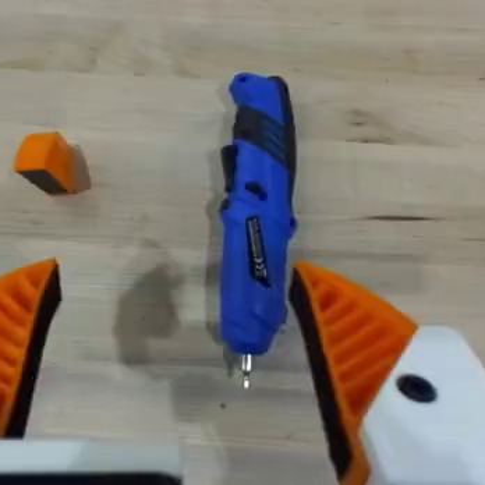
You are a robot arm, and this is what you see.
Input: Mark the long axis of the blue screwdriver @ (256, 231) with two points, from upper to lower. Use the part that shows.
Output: (266, 73) and (246, 386)
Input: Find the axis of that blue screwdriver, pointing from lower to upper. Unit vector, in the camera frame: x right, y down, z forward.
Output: [0.06, -0.99, 0.13]
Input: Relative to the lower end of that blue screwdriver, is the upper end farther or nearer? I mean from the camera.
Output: farther
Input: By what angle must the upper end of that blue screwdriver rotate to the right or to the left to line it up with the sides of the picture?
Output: turn it 4 degrees left
